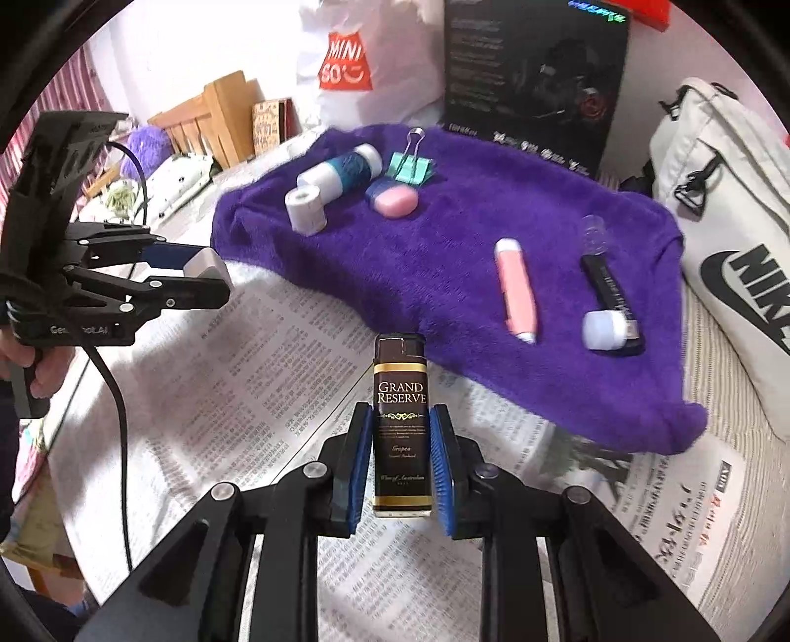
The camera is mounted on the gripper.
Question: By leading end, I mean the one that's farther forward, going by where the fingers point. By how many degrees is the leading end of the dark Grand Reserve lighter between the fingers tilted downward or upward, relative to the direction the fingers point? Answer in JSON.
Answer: {"direction": "up", "degrees": 47}

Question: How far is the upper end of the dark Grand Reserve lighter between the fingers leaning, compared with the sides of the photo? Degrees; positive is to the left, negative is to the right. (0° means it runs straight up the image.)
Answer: 0

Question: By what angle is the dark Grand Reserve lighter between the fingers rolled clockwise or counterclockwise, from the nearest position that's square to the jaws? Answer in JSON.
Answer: {"direction": "none", "degrees": 0}

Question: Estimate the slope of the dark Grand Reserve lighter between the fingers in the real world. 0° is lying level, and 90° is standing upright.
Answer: 3°

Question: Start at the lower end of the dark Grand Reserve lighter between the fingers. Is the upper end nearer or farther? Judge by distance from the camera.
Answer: Farther

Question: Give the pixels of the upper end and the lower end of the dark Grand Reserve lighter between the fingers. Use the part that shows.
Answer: (x=401, y=333) and (x=402, y=517)

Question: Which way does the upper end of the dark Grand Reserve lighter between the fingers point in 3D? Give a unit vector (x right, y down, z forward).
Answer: (0.01, -0.85, 0.52)

